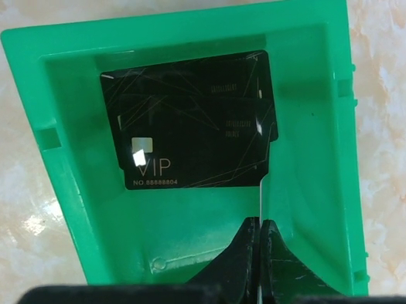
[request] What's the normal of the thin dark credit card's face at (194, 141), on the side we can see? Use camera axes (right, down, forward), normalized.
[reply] x=0.08, y=0.20, z=-0.98
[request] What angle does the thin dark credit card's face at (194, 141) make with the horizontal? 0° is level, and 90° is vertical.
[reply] 3 degrees
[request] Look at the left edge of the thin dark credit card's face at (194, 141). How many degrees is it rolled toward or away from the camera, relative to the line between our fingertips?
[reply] toward by 14 degrees
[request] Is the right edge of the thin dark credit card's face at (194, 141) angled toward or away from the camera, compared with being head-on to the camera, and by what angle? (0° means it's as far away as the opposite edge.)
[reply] away by 3 degrees
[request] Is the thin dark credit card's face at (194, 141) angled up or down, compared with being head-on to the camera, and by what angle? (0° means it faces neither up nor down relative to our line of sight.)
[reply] down by 10 degrees
